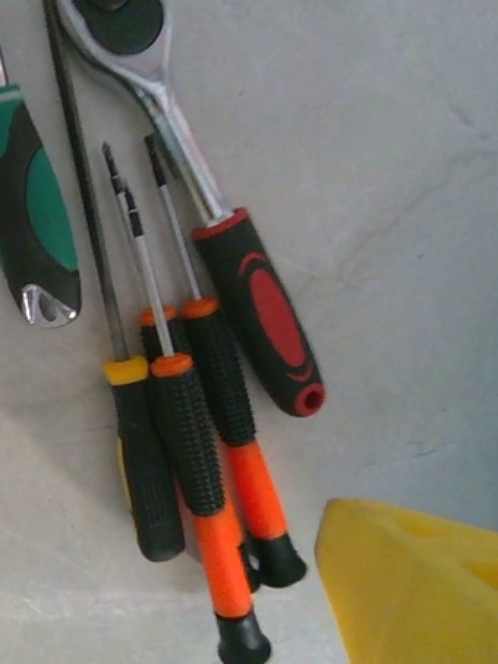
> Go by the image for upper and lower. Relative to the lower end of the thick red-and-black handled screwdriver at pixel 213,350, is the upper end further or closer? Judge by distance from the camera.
Closer
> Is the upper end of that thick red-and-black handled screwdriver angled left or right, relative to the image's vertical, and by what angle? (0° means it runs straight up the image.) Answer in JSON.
{"direction": "left", "degrees": 17}
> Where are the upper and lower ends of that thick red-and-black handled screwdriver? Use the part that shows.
148,136 and 284,587
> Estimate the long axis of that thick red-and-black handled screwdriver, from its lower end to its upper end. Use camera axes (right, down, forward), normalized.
x=-0.27, y=-0.95, z=-0.17
